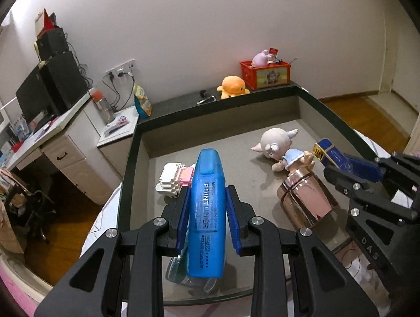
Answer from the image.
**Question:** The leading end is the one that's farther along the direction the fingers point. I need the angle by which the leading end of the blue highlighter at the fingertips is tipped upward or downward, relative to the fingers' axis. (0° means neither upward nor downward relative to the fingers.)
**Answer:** Up by 36°.

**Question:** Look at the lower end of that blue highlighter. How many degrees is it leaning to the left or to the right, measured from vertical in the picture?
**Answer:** 0°.

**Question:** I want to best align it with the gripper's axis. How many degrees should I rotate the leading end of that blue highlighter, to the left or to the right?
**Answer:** 0°.

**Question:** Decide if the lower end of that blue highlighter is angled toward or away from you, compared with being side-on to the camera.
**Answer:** Toward.

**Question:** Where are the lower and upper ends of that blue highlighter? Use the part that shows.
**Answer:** (208, 277) and (207, 148)

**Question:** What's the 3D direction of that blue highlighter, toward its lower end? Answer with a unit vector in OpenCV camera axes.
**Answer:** (0.01, 0.82, -0.57)

